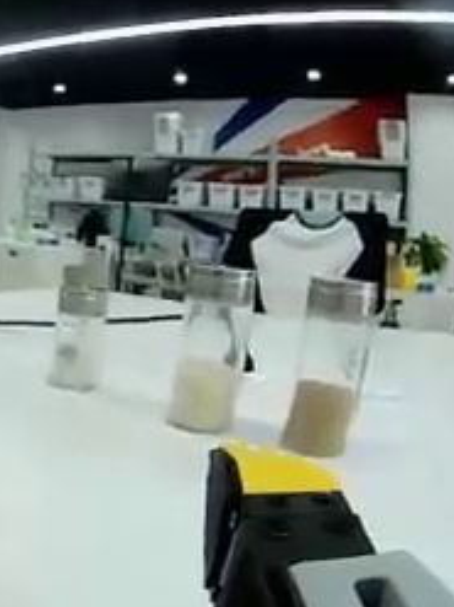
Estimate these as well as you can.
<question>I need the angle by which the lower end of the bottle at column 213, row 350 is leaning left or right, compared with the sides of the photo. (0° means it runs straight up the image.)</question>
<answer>10° left</answer>
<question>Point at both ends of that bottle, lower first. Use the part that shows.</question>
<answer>column 197, row 431 and column 225, row 267</answer>
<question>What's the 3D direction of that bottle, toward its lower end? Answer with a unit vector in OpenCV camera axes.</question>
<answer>[-0.12, 0.99, 0.07]</answer>
